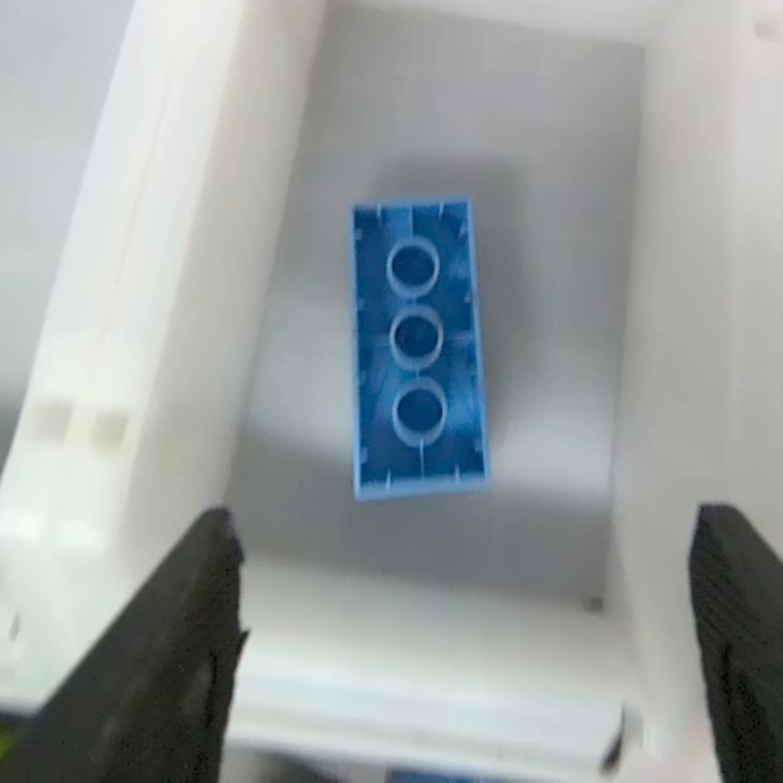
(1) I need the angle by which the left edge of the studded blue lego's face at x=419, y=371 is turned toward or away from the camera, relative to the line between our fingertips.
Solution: Toward by 1°
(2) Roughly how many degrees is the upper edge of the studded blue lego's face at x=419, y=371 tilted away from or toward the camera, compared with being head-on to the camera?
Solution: Away by 1°
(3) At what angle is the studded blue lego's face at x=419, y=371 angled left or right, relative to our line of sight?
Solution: Left by 2°
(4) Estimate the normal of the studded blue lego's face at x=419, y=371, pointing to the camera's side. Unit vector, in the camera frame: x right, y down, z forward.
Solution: [-0.07, 0.01, -1.00]
